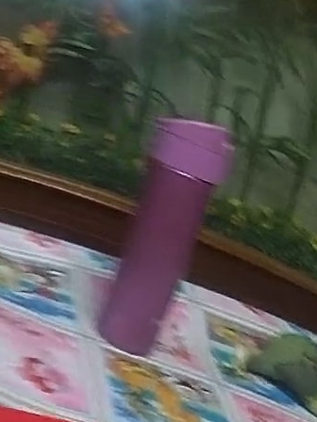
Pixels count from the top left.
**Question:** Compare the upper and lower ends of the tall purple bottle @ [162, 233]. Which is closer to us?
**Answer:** the upper end

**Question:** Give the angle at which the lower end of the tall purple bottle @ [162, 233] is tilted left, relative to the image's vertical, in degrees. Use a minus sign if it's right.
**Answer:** 18

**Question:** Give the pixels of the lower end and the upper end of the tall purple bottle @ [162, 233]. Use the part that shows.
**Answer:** [121, 349] and [194, 115]

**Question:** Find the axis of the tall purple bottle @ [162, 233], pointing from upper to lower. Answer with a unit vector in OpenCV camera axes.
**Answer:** [-0.33, 0.93, 0.14]

